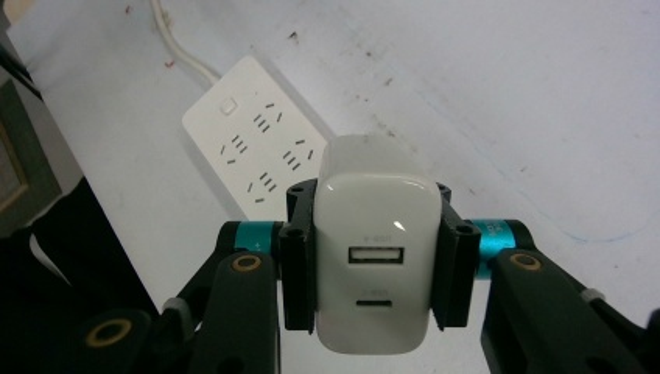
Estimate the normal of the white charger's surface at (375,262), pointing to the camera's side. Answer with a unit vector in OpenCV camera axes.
x=-0.03, y=0.30, z=-0.95
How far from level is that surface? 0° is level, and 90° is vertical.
29°
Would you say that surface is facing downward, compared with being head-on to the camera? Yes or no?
Yes
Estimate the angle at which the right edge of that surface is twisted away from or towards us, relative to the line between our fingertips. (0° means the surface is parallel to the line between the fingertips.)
2° towards
